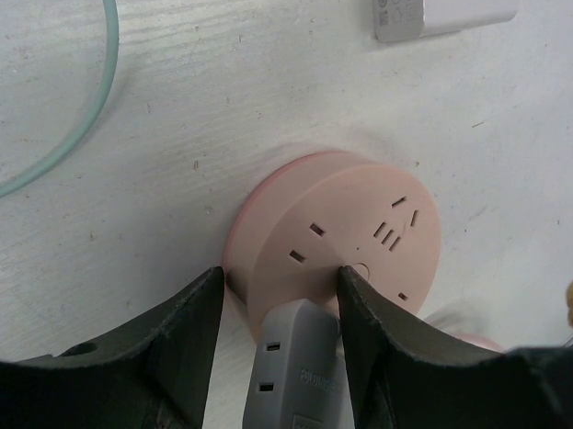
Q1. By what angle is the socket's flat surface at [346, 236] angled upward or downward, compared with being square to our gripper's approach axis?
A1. up by 28°

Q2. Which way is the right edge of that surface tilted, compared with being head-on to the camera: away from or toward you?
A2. away

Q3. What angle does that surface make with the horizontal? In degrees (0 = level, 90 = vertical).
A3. 1°

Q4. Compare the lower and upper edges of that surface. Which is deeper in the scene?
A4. lower

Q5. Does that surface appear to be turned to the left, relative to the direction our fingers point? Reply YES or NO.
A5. NO

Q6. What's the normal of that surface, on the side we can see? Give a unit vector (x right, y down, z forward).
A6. (0.41, 0.33, -0.85)

